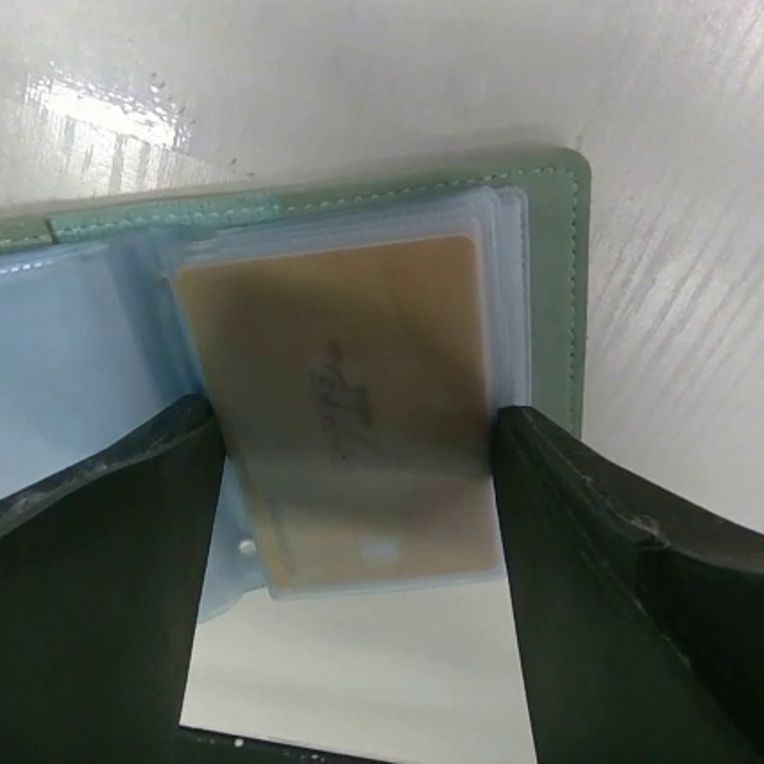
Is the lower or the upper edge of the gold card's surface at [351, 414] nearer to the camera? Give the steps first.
Normal (right, down, forward): (0.04, 0.55, -0.83)
Result: The upper edge
